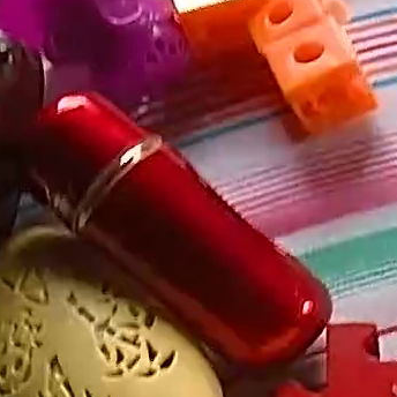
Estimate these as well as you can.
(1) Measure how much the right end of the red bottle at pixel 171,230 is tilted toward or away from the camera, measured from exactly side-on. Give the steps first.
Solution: Ends: right 298,356; left 42,111
Axis, left to right (right, down, forward): x=0.70, y=0.68, z=-0.21
Result: Toward the camera by 13°
